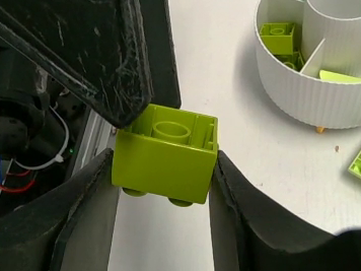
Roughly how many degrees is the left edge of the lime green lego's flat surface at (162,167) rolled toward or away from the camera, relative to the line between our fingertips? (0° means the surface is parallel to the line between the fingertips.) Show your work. Normal (right, down, forward): x=-0.11, y=0.41, z=-0.91
Line between the fingertips: x=1.00, y=0.01, z=0.00
Result: 6 degrees away
